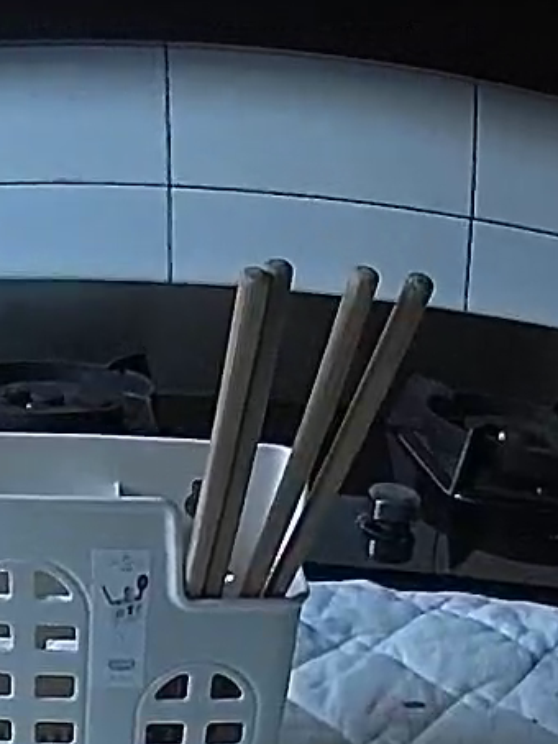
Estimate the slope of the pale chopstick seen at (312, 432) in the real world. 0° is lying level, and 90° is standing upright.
63 degrees.
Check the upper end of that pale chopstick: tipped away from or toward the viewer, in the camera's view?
Toward.
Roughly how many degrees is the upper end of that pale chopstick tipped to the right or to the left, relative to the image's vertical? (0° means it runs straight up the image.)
21 degrees right.
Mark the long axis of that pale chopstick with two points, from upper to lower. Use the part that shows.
(371, 268) and (248, 595)
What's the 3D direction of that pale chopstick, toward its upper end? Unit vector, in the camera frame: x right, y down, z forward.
x=0.26, y=-0.76, z=-0.59
